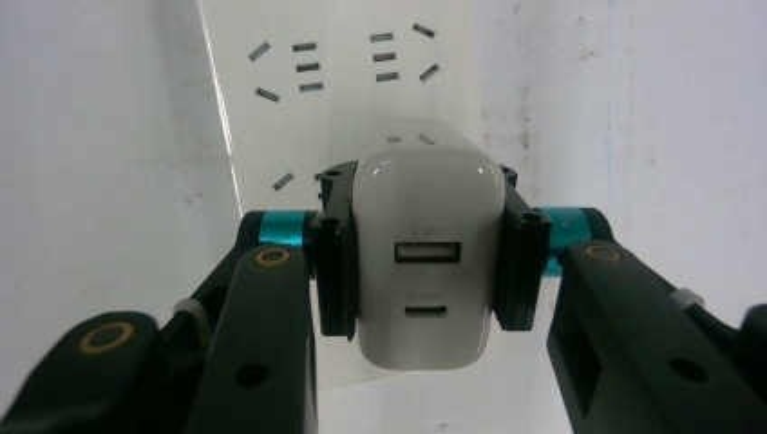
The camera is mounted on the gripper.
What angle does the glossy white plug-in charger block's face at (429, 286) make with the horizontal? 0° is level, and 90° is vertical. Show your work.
Normal (right, down, forward): [0.01, 0.35, -0.94]
Up: [0.11, 0.12, -0.99]
Result: 14°.
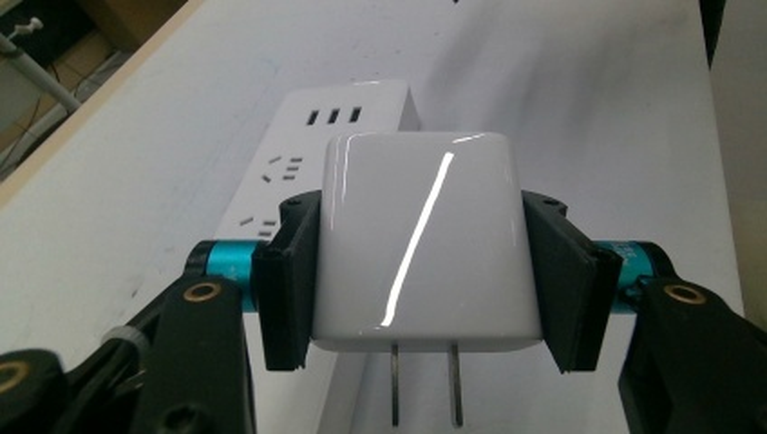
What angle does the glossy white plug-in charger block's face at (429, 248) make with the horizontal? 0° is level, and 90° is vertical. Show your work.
Normal (right, down, forward): [0.00, -0.42, -0.91]
Up: [-0.27, -0.56, -0.78]
Result: 19°.
